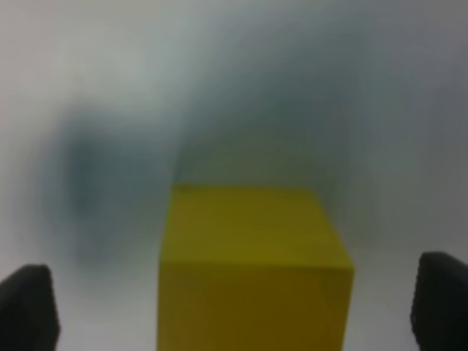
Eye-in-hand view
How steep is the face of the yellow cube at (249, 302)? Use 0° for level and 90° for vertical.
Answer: 2 degrees.
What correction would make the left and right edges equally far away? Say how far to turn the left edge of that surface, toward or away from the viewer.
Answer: Turn it away from the viewer by 9 degrees.
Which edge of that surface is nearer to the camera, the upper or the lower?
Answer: Upper.
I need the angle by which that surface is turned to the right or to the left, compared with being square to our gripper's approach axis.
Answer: Right by 2 degrees.
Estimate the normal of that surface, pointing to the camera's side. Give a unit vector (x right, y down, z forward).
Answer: (0.10, 0.28, -0.95)
